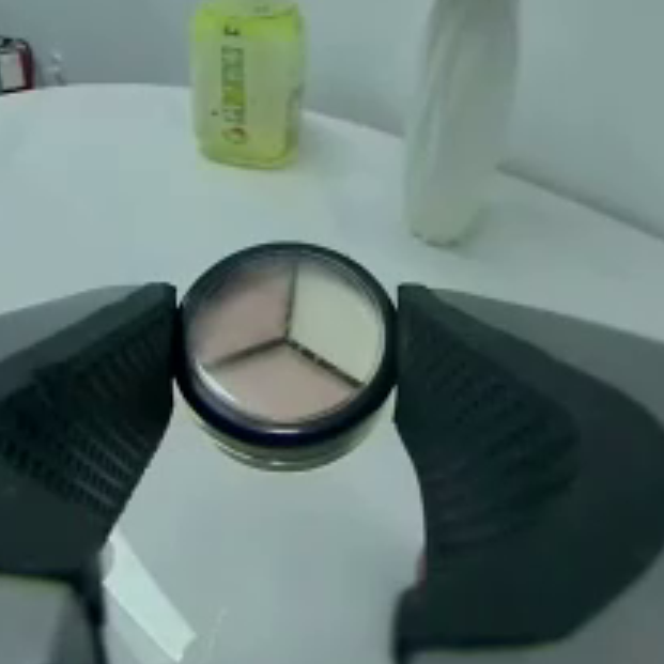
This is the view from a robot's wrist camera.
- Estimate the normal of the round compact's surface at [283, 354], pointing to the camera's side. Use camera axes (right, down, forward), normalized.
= (0.12, -0.27, -0.96)
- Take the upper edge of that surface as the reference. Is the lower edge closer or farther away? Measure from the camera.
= Closer.
